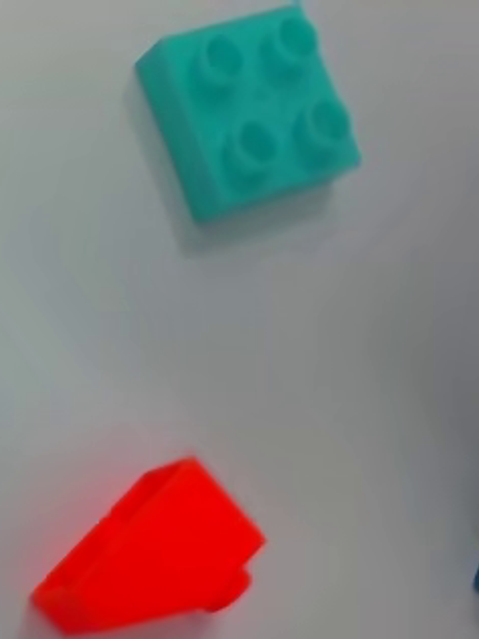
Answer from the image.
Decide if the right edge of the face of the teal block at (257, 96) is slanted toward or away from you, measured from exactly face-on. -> away
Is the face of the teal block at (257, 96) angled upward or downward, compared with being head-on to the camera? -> up
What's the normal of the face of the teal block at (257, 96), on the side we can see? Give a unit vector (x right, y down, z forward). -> (0.53, -0.19, -0.83)
